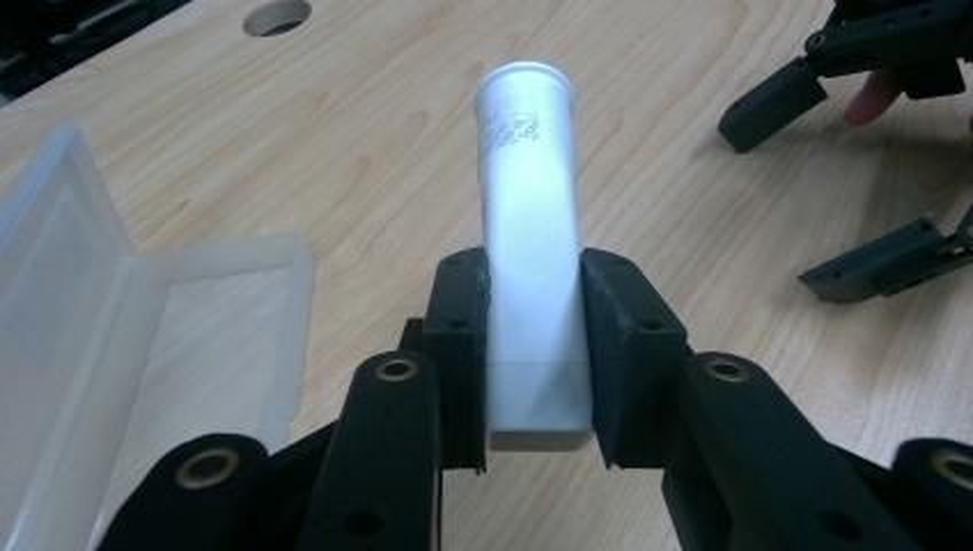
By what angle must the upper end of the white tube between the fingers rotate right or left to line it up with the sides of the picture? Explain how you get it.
Ends: upper (531,62); lower (545,449)
Result: turn it 2° right
